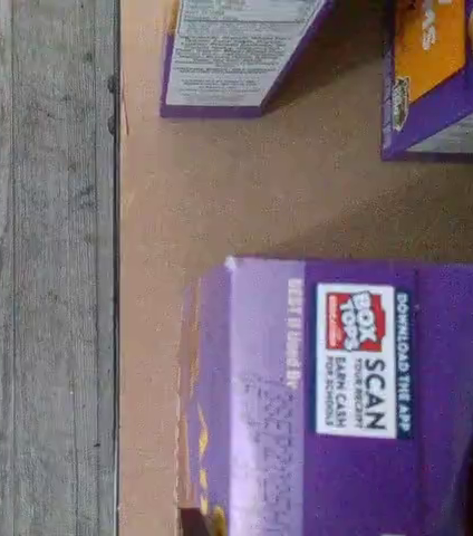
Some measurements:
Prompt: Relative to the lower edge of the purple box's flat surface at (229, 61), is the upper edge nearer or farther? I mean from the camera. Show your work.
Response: Normal (right, down, forward): (0.00, 1.00, -0.04)
Result: Nearer

